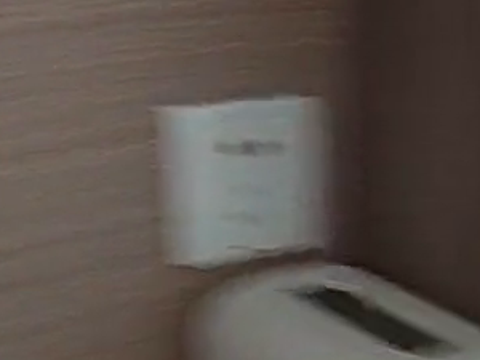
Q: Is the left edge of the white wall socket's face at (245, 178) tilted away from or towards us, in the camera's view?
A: towards
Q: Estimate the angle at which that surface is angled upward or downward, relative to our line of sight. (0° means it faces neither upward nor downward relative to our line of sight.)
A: 12° down
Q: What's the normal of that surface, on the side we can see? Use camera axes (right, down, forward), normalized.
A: x=0.52, y=0.18, z=-0.83
